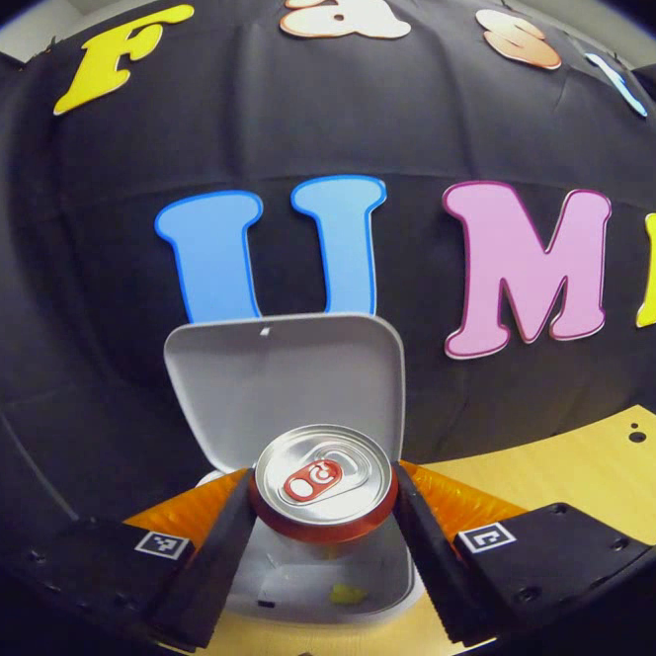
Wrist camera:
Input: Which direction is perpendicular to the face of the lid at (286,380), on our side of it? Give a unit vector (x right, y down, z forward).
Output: (-0.07, 0.40, -0.92)
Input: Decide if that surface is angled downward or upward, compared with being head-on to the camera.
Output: downward
